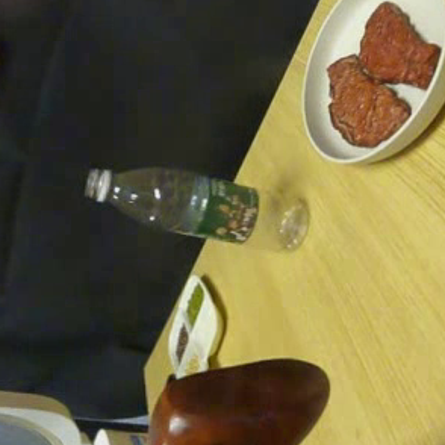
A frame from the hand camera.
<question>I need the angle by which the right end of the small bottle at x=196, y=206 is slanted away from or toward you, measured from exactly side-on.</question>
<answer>12° away</answer>
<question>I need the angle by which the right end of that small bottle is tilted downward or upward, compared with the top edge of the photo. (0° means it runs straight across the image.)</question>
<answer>12° down</answer>
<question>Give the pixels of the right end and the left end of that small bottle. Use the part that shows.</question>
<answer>x=306, y=229 and x=85, y=183</answer>
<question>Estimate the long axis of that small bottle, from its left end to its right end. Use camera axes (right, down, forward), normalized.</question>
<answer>x=0.94, y=0.22, z=0.26</answer>
